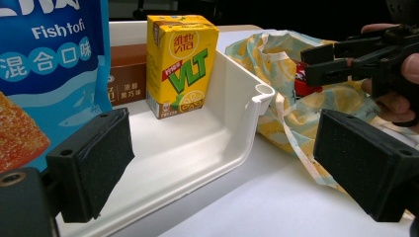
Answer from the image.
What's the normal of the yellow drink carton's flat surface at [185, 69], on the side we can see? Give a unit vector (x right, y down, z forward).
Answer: x=0.55, y=0.60, z=-0.59
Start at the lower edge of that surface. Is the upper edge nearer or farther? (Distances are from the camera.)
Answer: nearer
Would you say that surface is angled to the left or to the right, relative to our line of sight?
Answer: right
